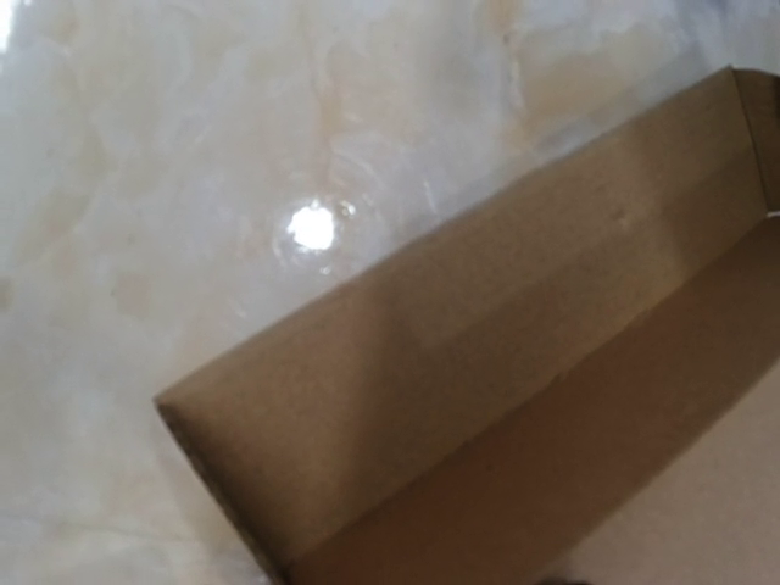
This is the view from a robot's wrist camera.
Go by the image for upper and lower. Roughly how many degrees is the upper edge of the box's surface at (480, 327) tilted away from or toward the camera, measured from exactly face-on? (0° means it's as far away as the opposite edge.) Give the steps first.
Normal (right, down, forward): x=0.33, y=-0.01, z=-0.94
Result: toward the camera by 3°
